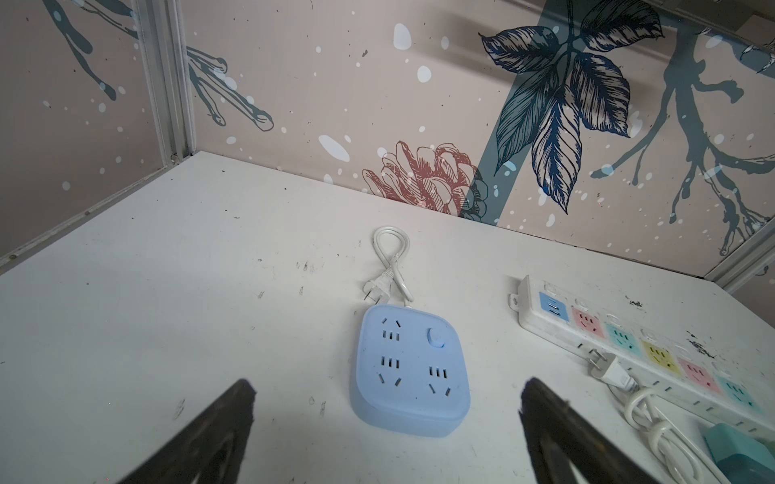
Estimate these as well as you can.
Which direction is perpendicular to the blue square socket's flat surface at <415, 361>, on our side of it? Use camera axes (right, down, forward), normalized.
(0.25, -0.78, -0.57)
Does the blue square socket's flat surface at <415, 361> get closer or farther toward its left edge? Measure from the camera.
Closer
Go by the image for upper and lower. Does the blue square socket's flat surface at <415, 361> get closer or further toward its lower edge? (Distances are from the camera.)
Closer
